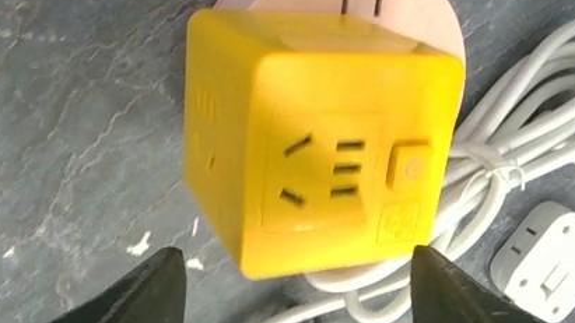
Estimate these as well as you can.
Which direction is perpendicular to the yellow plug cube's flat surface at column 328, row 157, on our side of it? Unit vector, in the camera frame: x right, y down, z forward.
x=0.36, y=0.36, z=-0.86
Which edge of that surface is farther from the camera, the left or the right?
The right edge.
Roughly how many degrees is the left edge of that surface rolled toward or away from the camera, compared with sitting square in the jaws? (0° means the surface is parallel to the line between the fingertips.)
22° toward the camera.
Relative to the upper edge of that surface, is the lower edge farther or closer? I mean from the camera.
Farther.
